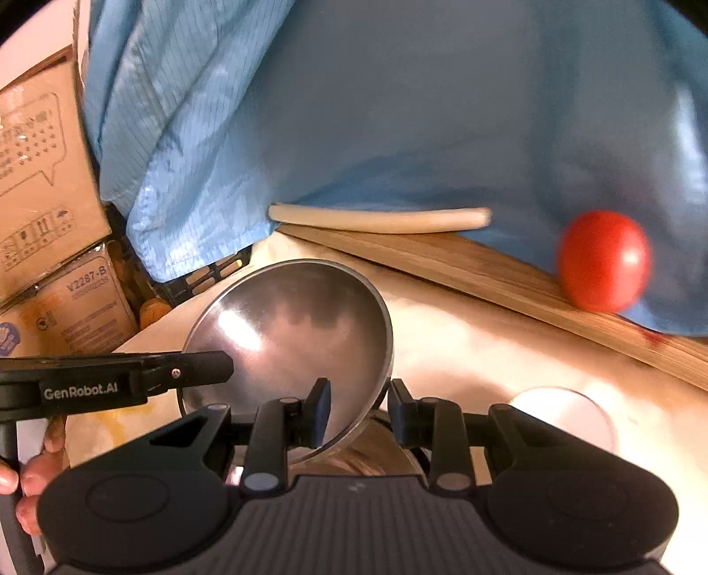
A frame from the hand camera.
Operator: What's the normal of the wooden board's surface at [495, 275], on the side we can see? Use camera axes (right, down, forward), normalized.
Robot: [-0.22, -0.72, -0.65]
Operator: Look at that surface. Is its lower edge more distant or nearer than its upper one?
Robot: nearer
